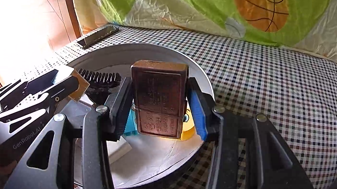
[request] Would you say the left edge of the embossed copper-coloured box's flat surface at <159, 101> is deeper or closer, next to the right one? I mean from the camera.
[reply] deeper
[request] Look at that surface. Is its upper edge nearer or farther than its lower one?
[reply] nearer
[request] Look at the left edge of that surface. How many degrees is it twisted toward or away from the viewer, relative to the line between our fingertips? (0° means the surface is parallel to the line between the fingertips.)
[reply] 12 deg away
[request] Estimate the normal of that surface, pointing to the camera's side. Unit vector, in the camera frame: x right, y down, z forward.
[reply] (-0.15, 0.49, -0.86)
